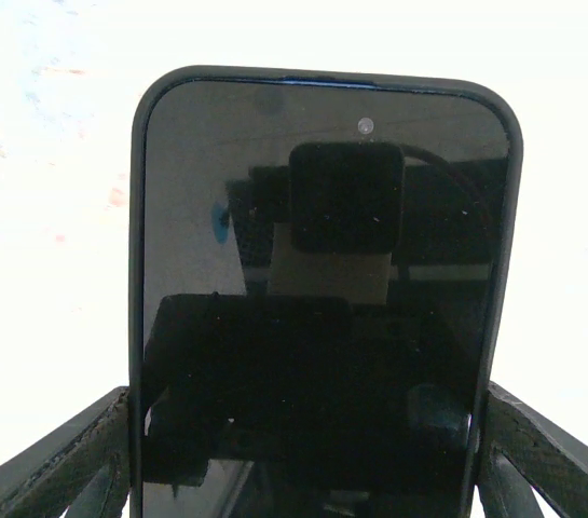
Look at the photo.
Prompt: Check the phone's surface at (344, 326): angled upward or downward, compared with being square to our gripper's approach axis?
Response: upward

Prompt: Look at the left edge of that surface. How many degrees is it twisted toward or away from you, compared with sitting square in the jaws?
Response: 4° away from me

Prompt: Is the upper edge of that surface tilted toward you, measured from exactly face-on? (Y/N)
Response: Y

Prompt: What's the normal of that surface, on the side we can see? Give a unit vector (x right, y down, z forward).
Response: [-0.08, 0.09, -0.99]

